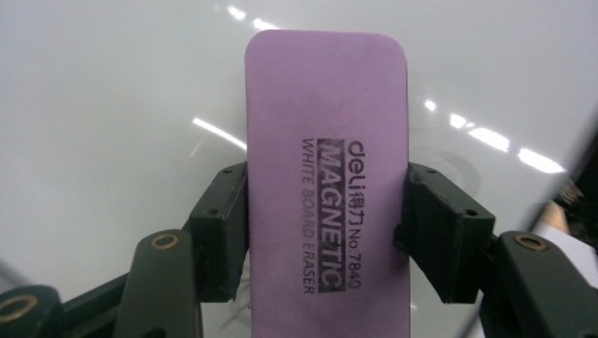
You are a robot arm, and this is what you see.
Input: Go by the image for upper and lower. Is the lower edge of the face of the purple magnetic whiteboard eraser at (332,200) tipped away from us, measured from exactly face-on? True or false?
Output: True
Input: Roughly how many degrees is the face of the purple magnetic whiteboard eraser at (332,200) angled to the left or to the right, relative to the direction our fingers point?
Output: 2° to the right
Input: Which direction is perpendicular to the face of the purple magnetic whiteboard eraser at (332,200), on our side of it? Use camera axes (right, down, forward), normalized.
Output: x=0.03, y=0.08, z=-1.00
